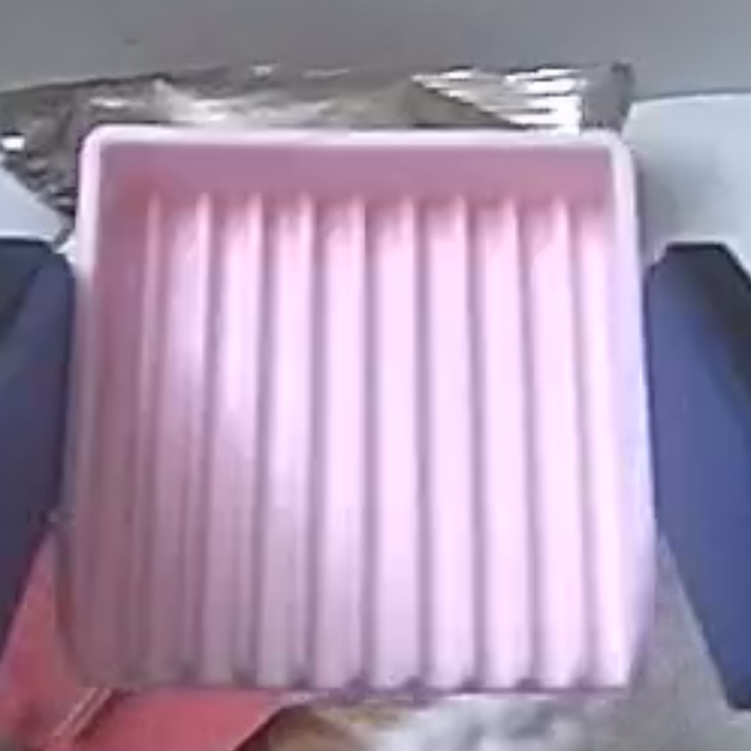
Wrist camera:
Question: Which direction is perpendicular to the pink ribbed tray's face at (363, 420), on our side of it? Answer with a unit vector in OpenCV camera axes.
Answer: (-0.02, -0.35, -0.94)

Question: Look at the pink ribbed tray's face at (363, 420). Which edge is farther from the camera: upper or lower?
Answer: the upper edge

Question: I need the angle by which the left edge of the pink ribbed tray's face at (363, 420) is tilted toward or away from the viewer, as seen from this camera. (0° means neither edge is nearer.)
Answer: 1 degree away from the viewer

